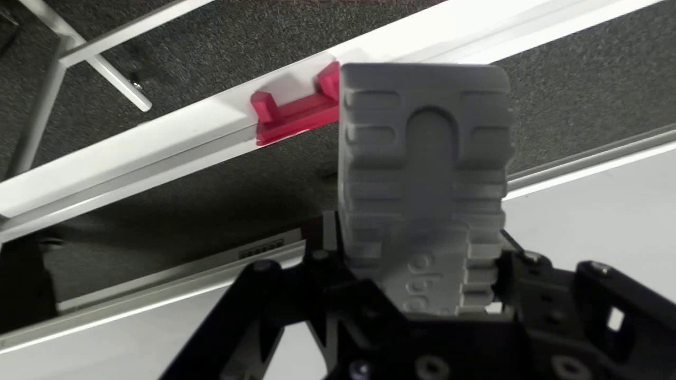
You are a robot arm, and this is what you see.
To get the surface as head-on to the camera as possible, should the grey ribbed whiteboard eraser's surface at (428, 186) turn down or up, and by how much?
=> Turn it 10° up.
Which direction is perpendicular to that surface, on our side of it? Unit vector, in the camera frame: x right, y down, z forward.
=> (0.06, 0.18, -0.98)
